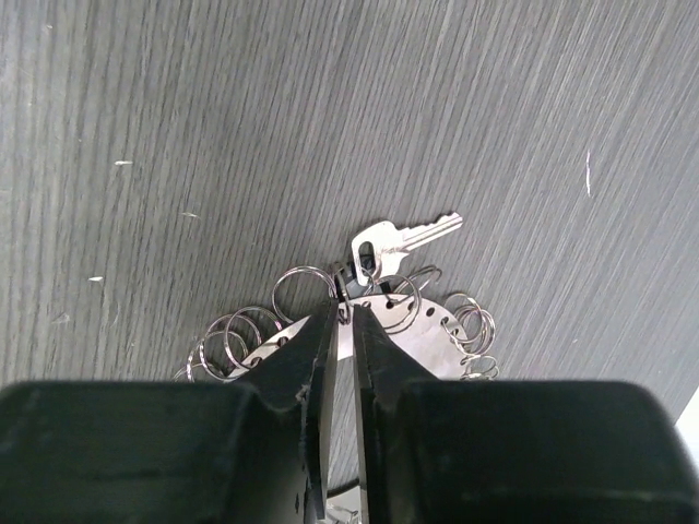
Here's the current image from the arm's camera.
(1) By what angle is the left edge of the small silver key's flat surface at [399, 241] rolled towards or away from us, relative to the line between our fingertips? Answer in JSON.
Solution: {"direction": "towards", "degrees": 30}
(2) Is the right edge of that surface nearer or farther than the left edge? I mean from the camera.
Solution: farther
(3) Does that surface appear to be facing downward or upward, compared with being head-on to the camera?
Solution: down
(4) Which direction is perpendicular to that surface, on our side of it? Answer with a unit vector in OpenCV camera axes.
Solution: (0.49, 0.37, -0.79)
